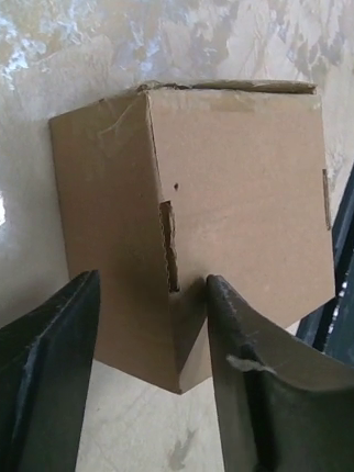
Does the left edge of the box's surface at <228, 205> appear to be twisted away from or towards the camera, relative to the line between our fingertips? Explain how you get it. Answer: Normal (right, down, forward): x=0.69, y=0.06, z=-0.72
Line between the fingertips: x=1.00, y=0.00, z=0.02
Result: towards the camera
